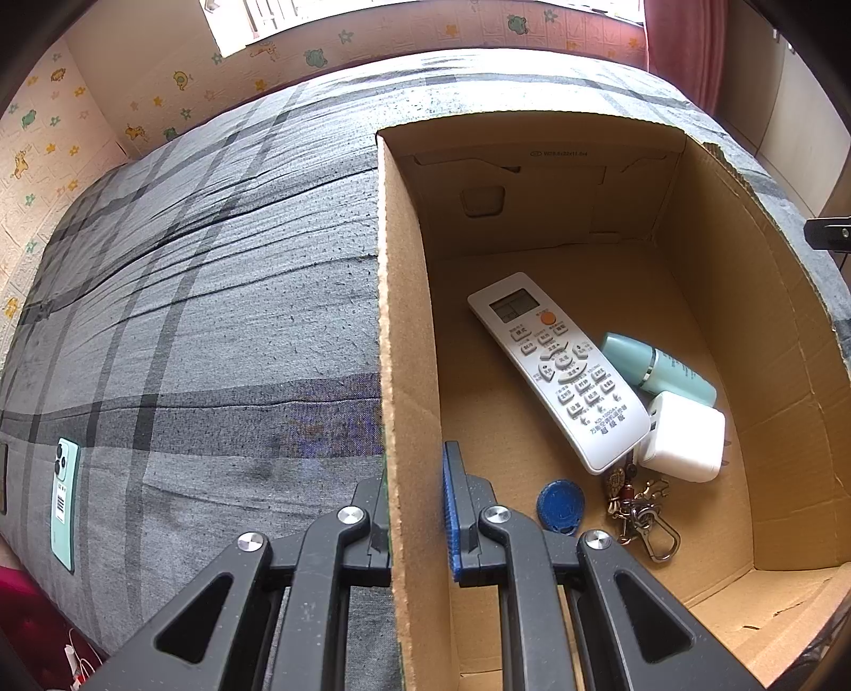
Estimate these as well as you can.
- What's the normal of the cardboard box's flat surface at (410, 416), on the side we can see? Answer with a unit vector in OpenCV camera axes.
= [0.92, -0.25, -0.29]
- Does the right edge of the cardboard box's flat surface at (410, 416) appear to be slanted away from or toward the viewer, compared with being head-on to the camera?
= away
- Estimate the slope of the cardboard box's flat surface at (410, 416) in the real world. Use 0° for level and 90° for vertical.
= 76 degrees
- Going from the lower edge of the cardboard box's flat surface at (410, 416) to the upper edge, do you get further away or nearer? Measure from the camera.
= further away
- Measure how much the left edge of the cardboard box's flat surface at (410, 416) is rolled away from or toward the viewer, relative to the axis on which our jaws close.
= toward by 66 degrees
